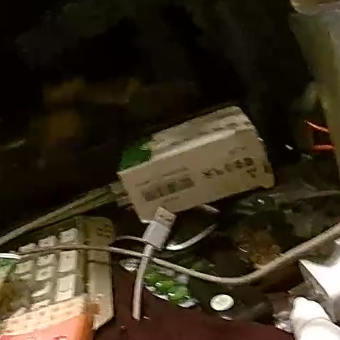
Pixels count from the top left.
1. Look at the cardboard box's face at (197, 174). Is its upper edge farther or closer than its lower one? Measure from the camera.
closer
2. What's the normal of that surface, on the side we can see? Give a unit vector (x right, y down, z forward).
(-0.05, 0.25, -0.97)
